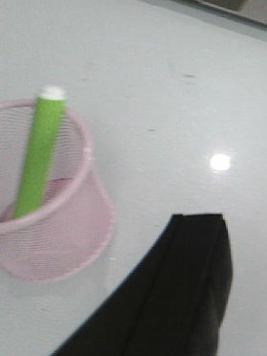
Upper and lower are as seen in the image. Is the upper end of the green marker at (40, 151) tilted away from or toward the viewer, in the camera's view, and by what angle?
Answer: 38 degrees toward
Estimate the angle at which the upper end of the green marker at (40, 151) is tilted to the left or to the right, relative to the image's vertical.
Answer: 12 degrees right
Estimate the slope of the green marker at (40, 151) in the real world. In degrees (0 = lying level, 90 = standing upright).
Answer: 59 degrees
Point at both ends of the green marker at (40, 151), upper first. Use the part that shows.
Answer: (54, 86) and (25, 218)
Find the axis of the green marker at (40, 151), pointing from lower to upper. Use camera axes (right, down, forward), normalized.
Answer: x=0.22, y=-0.76, z=-0.61
